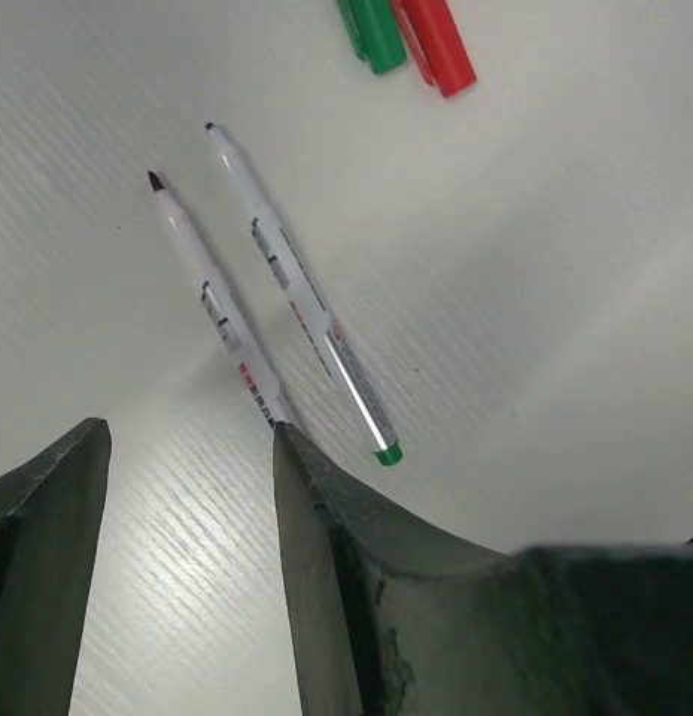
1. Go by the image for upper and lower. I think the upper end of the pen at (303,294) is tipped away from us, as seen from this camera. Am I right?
no
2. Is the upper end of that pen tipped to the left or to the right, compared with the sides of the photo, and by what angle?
29° left
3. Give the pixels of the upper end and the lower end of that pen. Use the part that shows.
(209,123) and (395,463)
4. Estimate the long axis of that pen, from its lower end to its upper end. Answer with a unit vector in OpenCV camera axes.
(-0.45, -0.84, -0.30)
